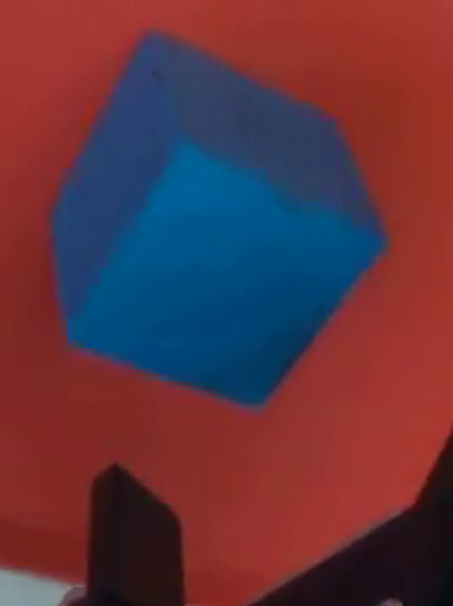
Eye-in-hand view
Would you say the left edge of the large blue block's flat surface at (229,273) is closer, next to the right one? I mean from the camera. yes
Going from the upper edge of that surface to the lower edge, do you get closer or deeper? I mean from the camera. deeper
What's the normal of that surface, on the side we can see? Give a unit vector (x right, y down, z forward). [0.16, 0.64, -0.75]
